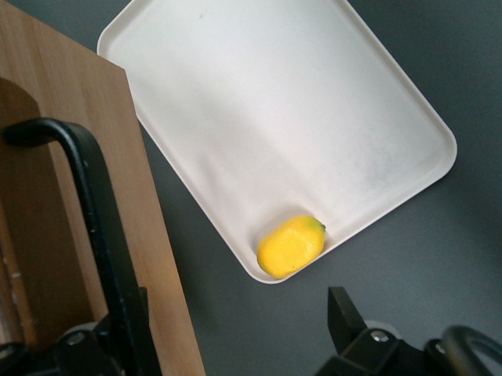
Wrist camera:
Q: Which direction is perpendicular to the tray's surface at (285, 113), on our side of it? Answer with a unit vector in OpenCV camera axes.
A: x=-0.23, y=0.08, z=-0.97
